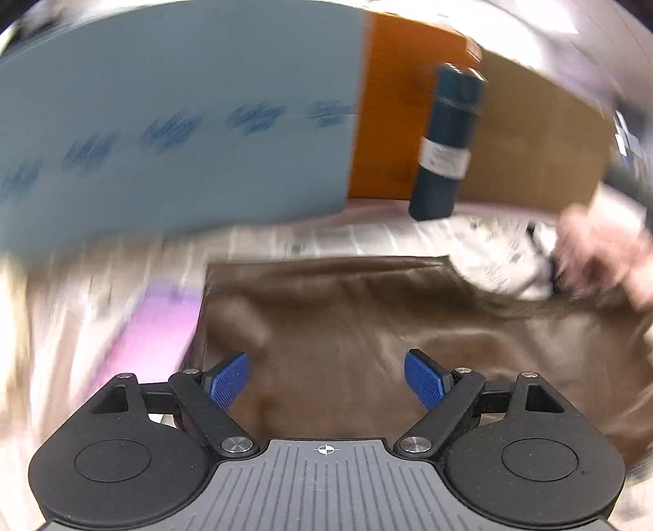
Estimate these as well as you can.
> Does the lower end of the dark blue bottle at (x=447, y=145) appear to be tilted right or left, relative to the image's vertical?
Left
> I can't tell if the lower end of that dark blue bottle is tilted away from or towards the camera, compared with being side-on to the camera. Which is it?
Away
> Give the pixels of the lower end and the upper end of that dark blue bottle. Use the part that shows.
(x=426, y=223) and (x=464, y=66)
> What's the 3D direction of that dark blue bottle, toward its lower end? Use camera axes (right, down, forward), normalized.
x=-0.10, y=0.81, z=0.58
